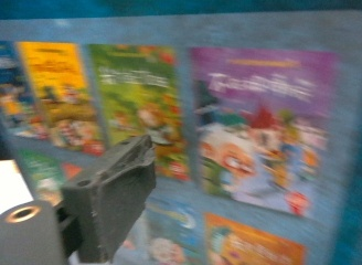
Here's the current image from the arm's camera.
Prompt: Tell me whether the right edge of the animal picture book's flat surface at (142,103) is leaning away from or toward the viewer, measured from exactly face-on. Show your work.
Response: Normal (right, down, forward): x=-0.53, y=0.37, z=-0.76
Result: toward the viewer

